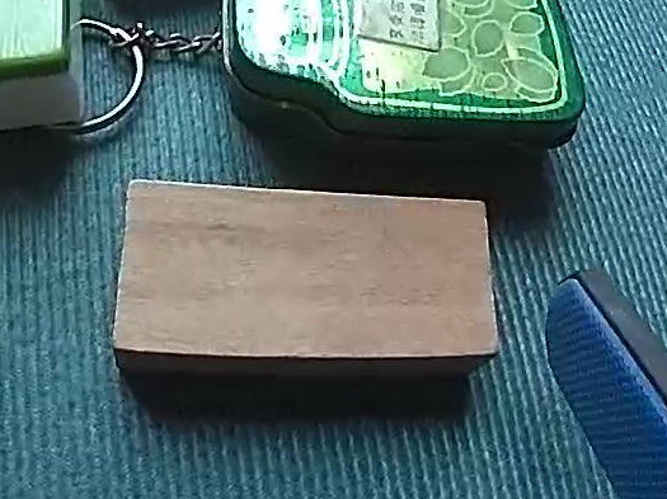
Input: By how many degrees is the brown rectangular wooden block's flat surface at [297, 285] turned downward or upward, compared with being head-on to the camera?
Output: up by 17 deg
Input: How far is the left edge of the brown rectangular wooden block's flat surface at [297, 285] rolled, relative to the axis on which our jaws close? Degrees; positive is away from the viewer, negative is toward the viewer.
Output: -6
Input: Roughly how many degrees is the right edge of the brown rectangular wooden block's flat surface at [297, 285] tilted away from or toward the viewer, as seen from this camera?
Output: away by 11 deg
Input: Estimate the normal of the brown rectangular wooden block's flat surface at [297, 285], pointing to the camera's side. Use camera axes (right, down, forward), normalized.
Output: (0.22, -0.33, -0.92)
